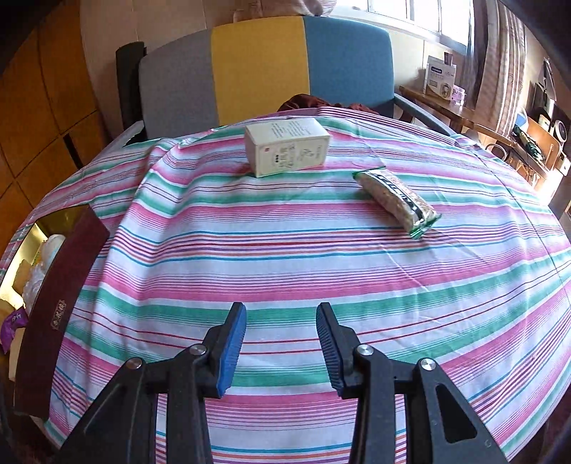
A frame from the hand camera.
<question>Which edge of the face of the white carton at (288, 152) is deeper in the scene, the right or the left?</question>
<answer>Right</answer>
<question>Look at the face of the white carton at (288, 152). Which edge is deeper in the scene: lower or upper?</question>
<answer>Lower</answer>
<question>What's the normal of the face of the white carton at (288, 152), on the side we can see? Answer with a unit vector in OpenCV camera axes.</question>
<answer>[0.32, 0.77, -0.56]</answer>
